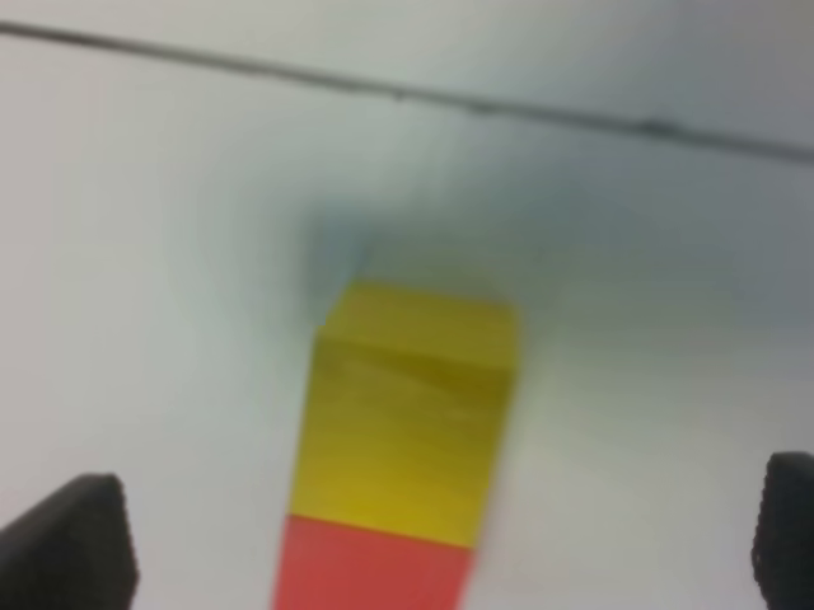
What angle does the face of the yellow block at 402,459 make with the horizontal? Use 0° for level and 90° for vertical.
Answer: 3°.
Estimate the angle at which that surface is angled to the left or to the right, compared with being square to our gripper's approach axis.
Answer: 7° to the left.
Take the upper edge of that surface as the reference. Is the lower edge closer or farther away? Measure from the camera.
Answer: Farther away.
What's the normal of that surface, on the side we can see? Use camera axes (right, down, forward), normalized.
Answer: (-0.09, 0.26, -0.96)
